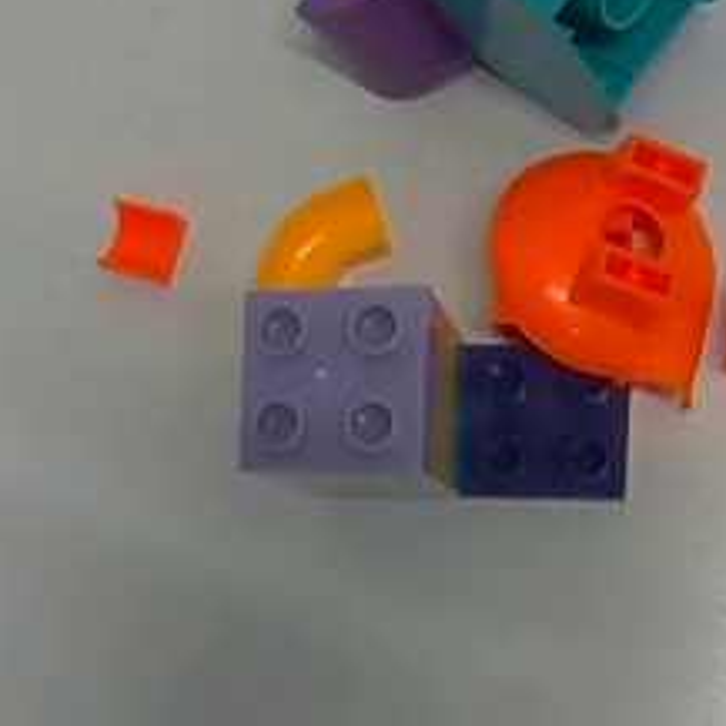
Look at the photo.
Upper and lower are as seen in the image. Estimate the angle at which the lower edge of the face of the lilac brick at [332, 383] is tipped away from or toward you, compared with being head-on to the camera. toward by 7 degrees
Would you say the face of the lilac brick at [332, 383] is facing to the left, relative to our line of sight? yes
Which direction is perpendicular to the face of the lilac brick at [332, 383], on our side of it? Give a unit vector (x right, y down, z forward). x=-0.17, y=-0.13, z=-0.98
